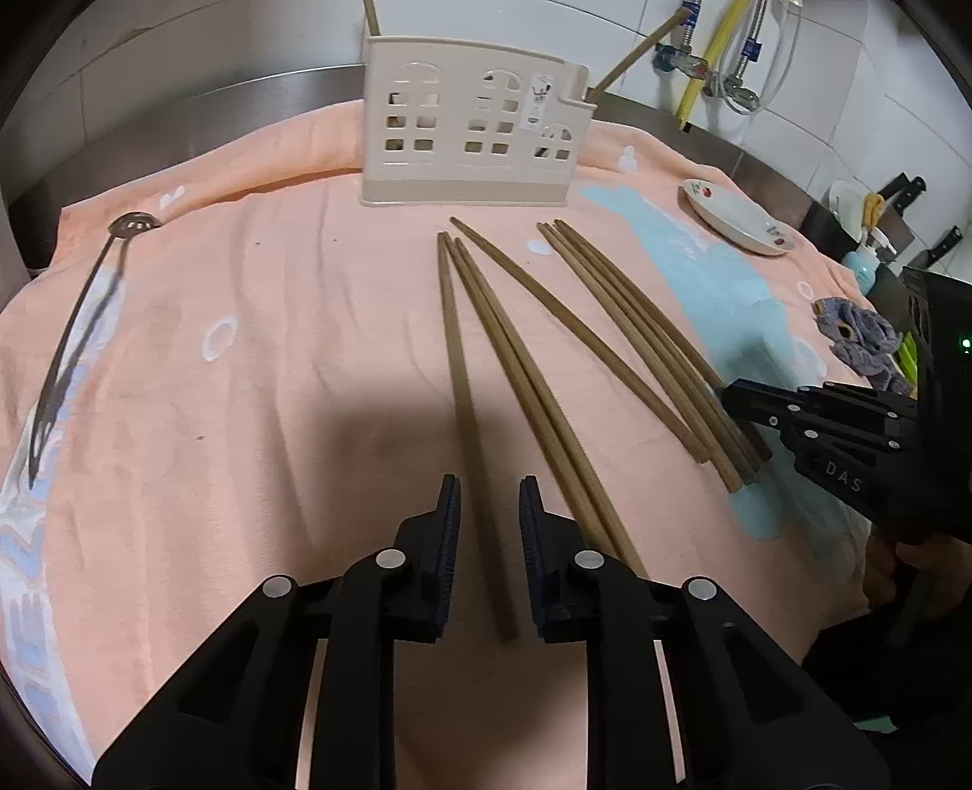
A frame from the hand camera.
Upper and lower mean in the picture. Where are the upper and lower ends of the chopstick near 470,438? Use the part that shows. 437,233 and 508,640
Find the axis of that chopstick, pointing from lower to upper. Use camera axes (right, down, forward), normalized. (-0.17, -0.80, 0.57)
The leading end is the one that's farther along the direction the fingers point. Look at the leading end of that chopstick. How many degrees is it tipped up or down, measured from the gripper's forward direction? up by 39 degrees
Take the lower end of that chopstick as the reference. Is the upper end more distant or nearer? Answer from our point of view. more distant
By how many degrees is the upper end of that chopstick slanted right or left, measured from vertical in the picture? left by 10 degrees
